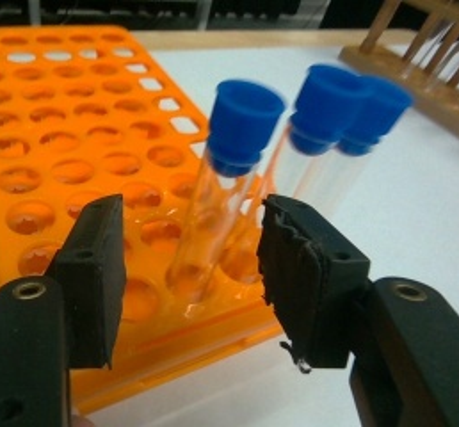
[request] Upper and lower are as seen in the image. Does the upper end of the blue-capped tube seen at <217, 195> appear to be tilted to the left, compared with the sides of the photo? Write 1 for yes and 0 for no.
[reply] 0
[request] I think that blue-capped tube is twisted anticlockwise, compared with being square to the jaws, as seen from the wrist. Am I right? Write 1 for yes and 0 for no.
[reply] 0
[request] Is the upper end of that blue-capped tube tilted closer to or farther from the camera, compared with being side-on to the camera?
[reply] closer
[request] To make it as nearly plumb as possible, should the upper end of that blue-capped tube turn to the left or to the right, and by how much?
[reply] turn it 1° right
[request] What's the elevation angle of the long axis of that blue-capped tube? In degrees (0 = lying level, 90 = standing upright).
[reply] 89°
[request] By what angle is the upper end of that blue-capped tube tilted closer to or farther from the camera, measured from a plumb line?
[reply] 1° closer
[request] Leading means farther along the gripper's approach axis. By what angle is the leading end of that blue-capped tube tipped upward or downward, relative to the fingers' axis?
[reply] 61° down
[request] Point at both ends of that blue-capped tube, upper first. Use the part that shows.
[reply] <255, 83> and <181, 301>
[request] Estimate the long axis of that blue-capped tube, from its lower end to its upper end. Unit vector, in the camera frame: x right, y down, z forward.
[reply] [0.26, -0.69, -0.68]
